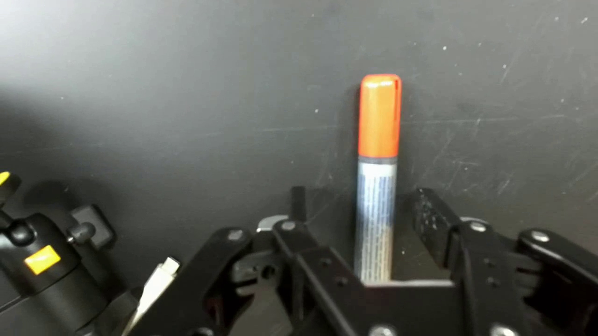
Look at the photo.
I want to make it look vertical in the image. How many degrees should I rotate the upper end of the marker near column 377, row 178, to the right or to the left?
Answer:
turn it left by 2°
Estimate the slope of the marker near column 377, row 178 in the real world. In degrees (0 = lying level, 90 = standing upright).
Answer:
1°
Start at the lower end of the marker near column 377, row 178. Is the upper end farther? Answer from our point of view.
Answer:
no
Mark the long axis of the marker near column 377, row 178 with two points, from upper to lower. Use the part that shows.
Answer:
column 381, row 74 and column 372, row 283
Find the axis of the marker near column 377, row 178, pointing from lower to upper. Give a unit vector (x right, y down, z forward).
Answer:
(-0.02, -0.97, -0.26)
